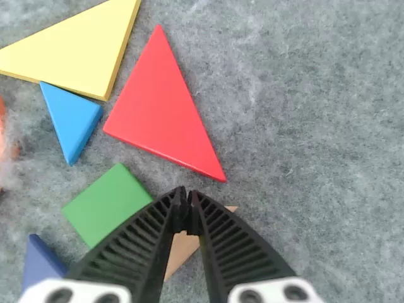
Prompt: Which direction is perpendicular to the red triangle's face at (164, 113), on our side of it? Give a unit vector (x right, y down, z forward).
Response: x=0.04, y=-0.22, z=-0.97

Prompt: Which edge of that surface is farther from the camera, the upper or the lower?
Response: Upper

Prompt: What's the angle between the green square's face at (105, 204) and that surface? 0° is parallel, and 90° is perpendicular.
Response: 1 degree

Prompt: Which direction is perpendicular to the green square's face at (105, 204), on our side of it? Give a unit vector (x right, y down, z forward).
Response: x=0.05, y=-0.22, z=-0.97

